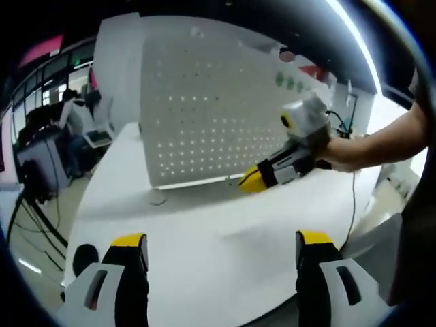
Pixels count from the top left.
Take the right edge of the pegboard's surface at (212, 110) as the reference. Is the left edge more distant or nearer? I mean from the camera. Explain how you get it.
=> Normal (right, down, forward): x=0.38, y=0.49, z=-0.78
Result: Nearer
